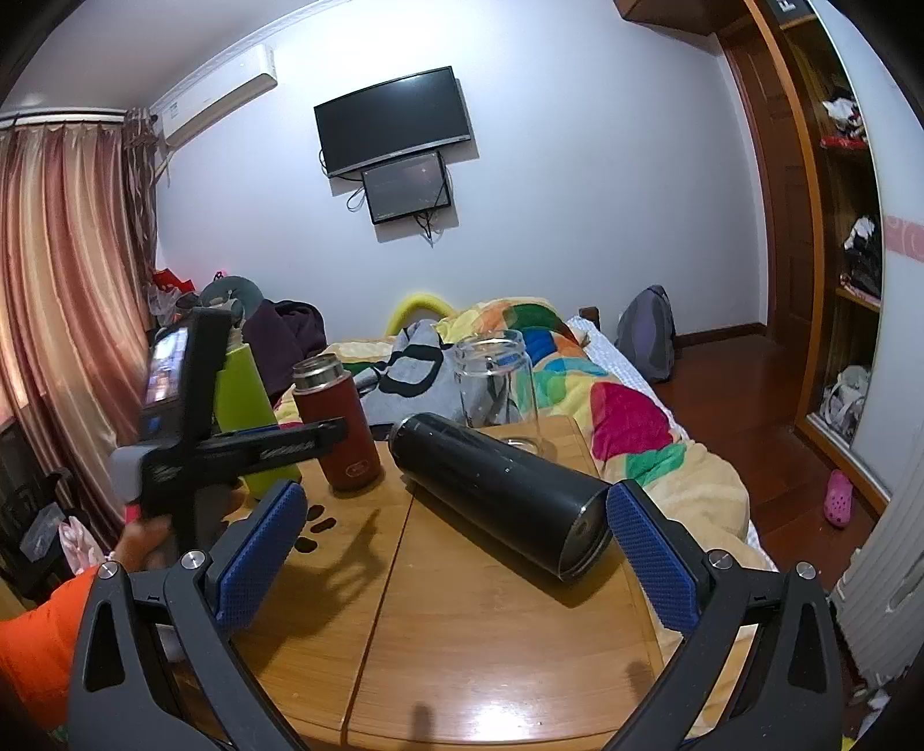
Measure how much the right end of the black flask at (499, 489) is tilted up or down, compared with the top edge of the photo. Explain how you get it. Ends: right (606, 549); left (394, 424)
Result: down by 30°
